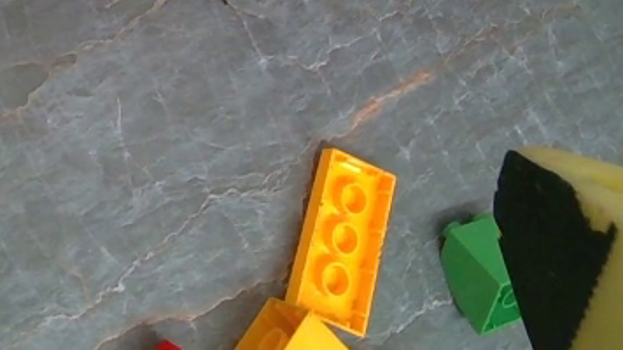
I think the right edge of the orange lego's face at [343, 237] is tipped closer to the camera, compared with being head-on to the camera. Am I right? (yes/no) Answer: No
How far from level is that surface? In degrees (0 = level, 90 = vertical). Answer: 3°
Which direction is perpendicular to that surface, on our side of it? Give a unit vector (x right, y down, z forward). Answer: x=0.46, y=-0.05, z=-0.89
